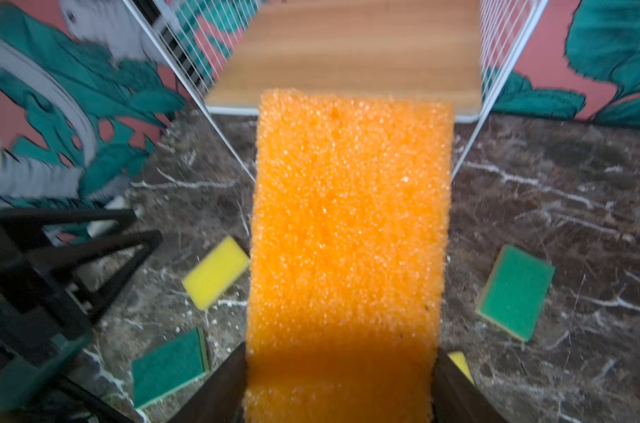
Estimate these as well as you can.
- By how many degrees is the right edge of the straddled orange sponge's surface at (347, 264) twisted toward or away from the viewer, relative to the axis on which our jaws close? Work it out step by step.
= Normal (right, down, forward): [-0.17, -0.01, -0.99]
Line between the fingertips: [1.00, 0.00, -0.06]
Result: Toward the viewer by 7 degrees.
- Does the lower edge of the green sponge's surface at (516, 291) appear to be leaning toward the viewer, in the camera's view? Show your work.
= Normal (right, down, forward): [-0.24, -0.45, -0.86]
Result: Yes.
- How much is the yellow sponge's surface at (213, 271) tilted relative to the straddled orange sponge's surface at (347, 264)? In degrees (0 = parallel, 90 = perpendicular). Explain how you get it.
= Normal (right, down, forward): [-0.18, -0.43, -0.88]
Other normal: [-0.17, -0.01, -0.99]
Result: 25 degrees.
